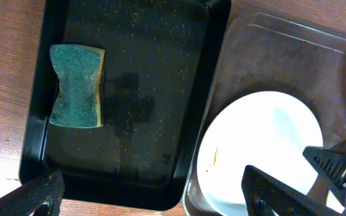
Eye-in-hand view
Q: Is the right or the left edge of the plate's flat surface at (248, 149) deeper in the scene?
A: Right.
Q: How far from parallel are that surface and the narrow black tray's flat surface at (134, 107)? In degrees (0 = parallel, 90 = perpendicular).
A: 1°.
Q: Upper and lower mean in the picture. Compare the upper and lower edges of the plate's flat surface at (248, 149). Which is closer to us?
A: Upper.
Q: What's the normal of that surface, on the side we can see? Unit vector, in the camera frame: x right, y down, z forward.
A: (0.23, 0.13, -0.96)
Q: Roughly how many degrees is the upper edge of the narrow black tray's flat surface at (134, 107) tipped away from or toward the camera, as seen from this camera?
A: 7° toward.
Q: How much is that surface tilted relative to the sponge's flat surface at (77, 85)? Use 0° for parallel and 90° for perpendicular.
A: 6°.
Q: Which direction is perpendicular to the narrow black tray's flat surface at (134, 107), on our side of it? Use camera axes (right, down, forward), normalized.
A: (0.23, 0.12, -0.96)
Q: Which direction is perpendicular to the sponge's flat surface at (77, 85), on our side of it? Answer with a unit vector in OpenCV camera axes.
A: (0.31, 0.20, -0.93)
